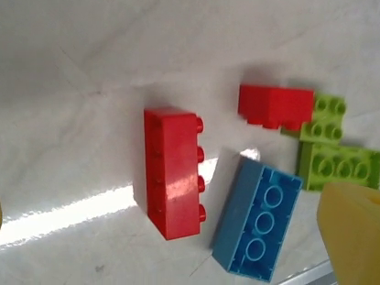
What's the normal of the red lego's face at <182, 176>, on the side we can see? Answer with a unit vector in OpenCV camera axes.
x=0.40, y=0.19, z=-0.90
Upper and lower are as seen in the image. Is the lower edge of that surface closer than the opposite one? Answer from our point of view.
No.
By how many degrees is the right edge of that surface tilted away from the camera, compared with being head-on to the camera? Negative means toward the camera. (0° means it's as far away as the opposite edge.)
23
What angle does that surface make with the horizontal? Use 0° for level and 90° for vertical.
0 degrees.
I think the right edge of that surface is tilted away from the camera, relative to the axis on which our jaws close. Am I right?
Yes.
